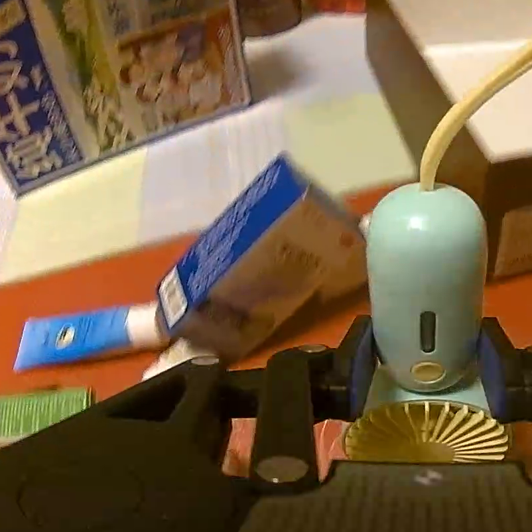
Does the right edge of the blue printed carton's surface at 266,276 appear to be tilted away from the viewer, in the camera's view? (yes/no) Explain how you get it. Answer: Normal (right, down, forward): [0.33, 0.67, -0.67]
Result: Yes
